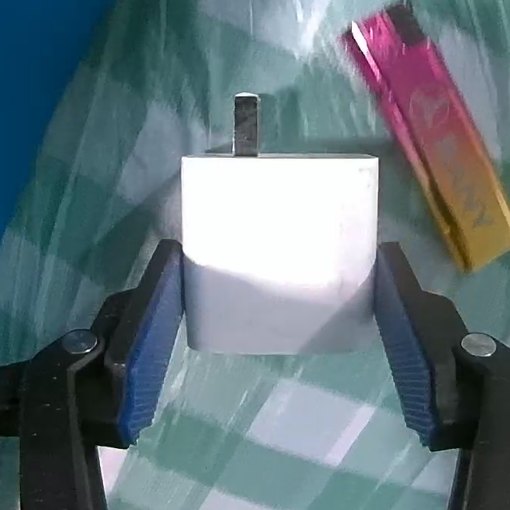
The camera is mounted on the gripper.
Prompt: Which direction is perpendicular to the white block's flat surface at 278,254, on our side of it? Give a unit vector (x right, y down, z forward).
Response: [-0.01, 0.28, -0.96]

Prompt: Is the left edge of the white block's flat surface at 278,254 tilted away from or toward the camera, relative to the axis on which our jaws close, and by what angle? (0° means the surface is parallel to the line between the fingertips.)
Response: 2 deg toward

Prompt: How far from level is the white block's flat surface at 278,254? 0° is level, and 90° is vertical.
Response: 3 deg

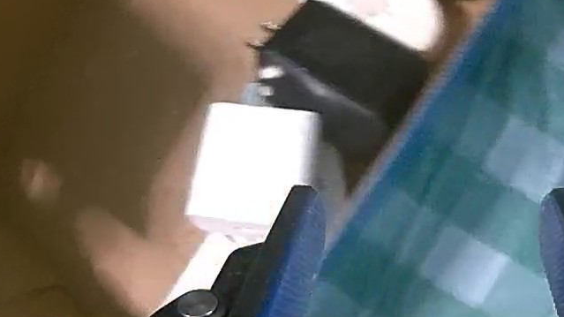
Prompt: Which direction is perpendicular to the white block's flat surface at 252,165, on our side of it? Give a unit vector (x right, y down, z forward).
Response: [-0.12, -0.38, -0.92]

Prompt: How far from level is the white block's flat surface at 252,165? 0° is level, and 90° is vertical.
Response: 26 deg

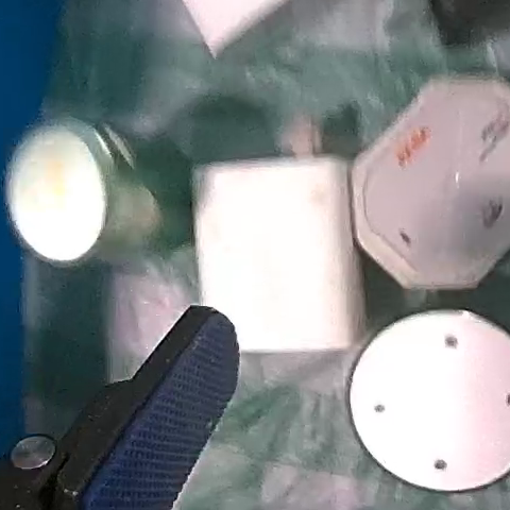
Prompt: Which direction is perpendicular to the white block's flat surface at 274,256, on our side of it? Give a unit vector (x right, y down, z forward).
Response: [-0.34, 0.06, -0.94]

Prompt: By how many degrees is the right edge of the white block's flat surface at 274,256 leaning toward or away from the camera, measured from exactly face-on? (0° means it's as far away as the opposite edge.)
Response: 18 deg toward

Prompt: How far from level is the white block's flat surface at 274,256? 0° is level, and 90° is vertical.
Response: 1 deg

